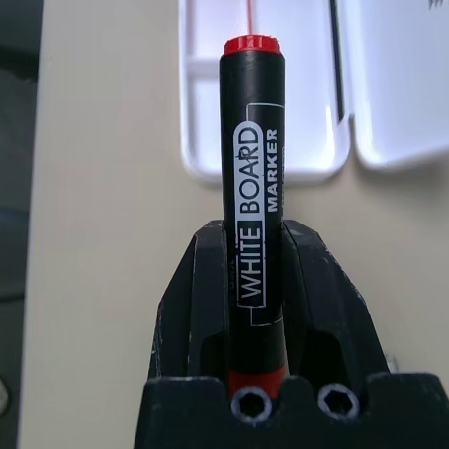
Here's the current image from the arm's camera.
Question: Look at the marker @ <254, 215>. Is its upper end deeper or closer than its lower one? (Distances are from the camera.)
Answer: closer

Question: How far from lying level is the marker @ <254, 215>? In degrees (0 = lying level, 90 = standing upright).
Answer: 13 degrees

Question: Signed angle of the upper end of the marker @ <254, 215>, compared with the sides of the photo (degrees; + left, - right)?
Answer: 2

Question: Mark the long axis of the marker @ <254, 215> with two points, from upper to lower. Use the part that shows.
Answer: <247, 35> and <260, 397>

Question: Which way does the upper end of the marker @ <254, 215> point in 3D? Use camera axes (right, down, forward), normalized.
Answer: (-0.04, -0.99, -0.13)

